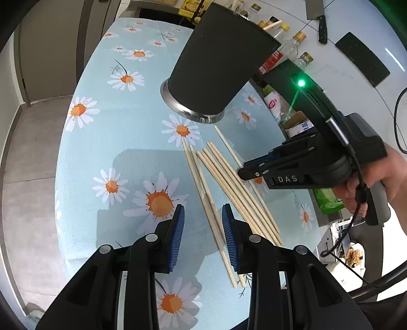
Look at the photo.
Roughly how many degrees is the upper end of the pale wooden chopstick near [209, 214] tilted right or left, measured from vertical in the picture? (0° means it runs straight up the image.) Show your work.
Ends: upper [183, 139]; lower [236, 287]
Result: Left by 20 degrees
